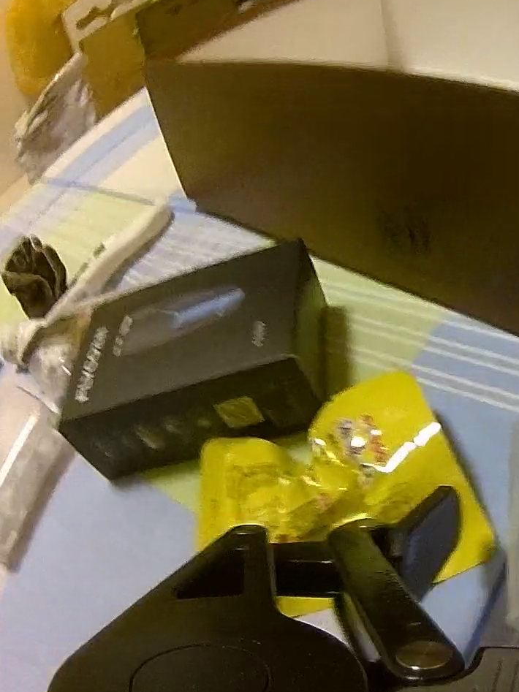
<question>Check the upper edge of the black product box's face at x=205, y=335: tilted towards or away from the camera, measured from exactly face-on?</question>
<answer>away</answer>
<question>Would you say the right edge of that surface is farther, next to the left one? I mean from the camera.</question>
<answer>no</answer>
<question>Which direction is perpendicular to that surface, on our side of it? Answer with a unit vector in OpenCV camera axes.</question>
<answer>x=-0.38, y=-0.66, z=-0.64</answer>
